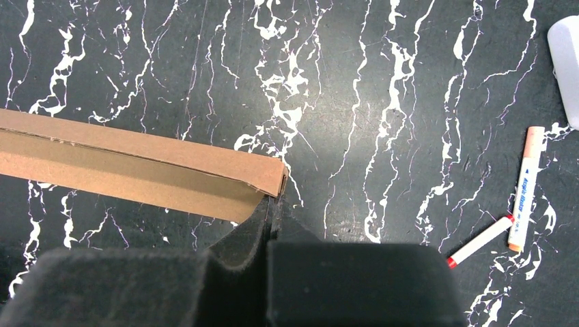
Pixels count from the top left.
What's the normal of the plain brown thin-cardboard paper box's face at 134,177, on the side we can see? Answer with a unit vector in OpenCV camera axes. x=-0.11, y=0.35, z=-0.93
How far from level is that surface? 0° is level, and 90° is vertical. 18°
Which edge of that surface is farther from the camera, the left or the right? the left edge
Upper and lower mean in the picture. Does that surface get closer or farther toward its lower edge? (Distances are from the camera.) farther
